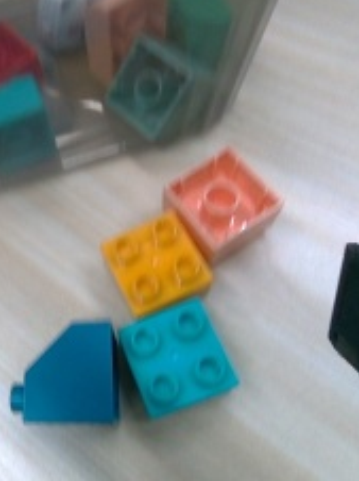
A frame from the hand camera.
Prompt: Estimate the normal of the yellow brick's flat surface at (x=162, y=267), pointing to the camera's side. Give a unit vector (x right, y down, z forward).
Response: x=0.06, y=-0.33, z=-0.94

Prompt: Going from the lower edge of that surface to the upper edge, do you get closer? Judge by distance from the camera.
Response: No

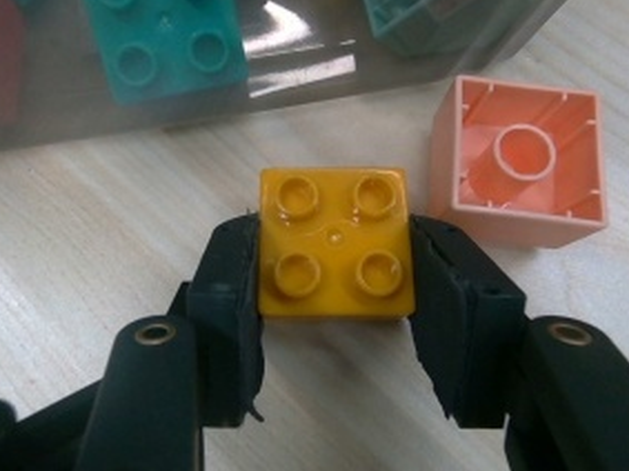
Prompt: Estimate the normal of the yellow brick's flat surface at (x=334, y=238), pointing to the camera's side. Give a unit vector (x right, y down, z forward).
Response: x=0.06, y=-0.25, z=-0.97

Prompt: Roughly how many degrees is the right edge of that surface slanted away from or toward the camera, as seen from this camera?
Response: 6° away

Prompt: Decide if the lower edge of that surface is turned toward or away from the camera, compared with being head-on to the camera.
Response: Toward

